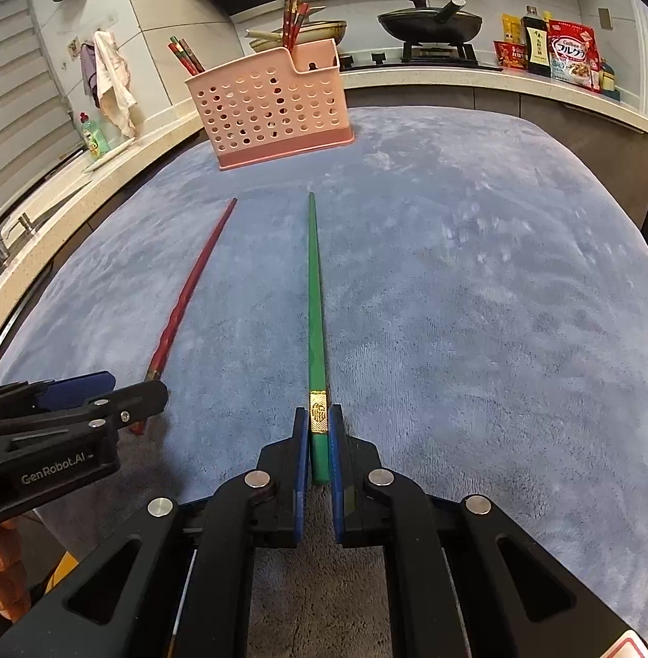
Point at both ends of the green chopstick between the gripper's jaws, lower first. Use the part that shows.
321,484 and 311,192
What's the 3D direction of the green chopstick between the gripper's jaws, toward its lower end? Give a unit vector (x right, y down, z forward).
[0.04, 0.76, -0.65]
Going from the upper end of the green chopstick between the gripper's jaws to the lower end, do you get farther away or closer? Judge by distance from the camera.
Closer
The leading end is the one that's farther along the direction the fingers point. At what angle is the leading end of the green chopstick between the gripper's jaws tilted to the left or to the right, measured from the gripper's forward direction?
2° left
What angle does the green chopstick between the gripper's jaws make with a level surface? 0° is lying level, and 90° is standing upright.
2°
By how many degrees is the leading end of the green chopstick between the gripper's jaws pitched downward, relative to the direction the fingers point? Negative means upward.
-37
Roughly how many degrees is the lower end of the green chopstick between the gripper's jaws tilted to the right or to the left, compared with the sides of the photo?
2° right
